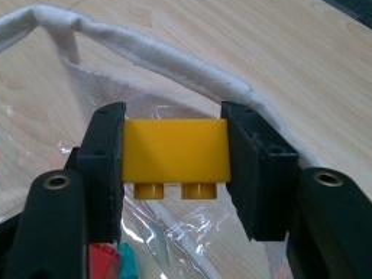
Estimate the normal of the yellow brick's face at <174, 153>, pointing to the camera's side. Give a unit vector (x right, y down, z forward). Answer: x=0.13, y=-0.17, z=-0.98
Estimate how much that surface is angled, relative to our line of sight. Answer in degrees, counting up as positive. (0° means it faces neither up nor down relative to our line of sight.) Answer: 7
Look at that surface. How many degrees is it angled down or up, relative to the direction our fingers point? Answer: 33° up
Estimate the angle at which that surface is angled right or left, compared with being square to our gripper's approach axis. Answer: 0°
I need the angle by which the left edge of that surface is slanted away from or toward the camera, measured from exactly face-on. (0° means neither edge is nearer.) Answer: 6° toward
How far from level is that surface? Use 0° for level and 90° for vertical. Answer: 13°
